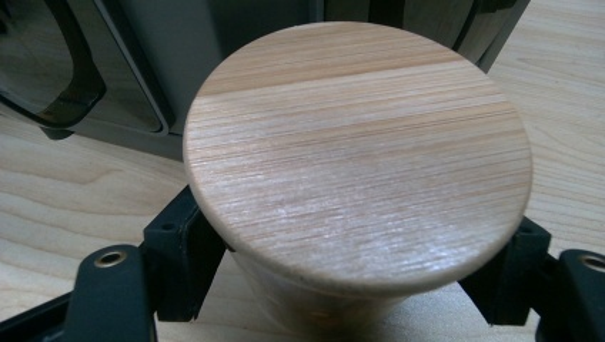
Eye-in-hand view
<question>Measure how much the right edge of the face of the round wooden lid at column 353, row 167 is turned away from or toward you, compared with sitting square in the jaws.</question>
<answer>away by 1 degree</answer>
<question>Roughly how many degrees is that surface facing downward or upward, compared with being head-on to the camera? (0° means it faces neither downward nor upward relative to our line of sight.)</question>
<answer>up by 32 degrees</answer>
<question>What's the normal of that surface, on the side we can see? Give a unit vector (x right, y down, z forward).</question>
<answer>[0.03, -0.51, -0.86]</answer>
